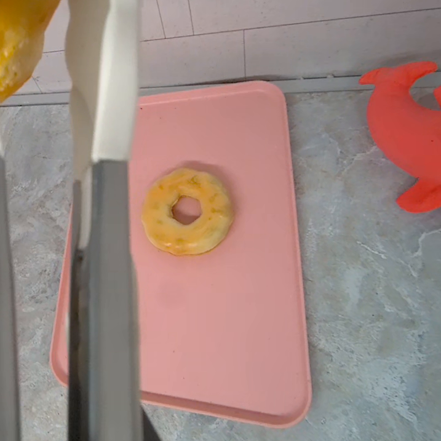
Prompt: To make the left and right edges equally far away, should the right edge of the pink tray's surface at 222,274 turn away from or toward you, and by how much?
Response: turn it away from me by 4 deg

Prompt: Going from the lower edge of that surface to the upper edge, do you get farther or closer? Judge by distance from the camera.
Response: farther

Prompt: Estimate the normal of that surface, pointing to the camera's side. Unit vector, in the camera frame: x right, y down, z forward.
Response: [-0.07, -0.38, -0.92]

